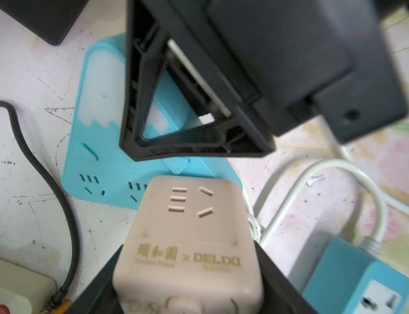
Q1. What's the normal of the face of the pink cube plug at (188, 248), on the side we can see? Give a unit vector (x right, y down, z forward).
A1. (0.08, -0.82, -0.57)

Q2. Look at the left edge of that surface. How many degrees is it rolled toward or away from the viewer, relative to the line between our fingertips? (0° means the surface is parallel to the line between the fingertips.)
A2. 2° toward the viewer

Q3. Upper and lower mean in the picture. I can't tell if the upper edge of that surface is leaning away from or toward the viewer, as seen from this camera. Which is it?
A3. Away from the viewer

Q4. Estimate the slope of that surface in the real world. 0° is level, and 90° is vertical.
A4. 54°

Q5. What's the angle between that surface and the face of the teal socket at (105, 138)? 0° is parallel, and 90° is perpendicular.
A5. 86°

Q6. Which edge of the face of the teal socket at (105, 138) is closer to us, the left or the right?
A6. The right edge

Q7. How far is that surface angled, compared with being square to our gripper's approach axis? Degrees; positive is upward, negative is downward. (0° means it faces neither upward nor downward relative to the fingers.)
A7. -3

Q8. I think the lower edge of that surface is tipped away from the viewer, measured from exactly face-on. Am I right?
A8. Yes

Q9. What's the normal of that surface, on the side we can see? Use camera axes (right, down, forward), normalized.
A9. (-0.14, 0.50, -0.85)

